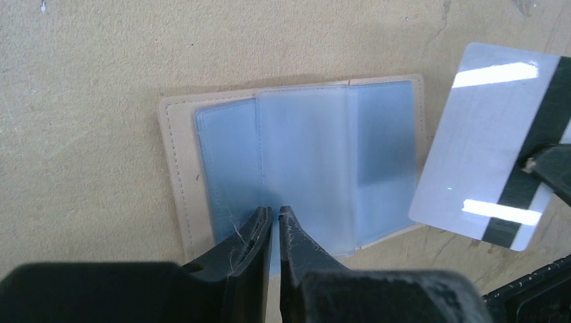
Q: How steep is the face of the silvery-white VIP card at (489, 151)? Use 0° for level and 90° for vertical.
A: 41 deg
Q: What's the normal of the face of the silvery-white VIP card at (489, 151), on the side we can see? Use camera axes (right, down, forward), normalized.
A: x=-0.31, y=0.19, z=-0.93
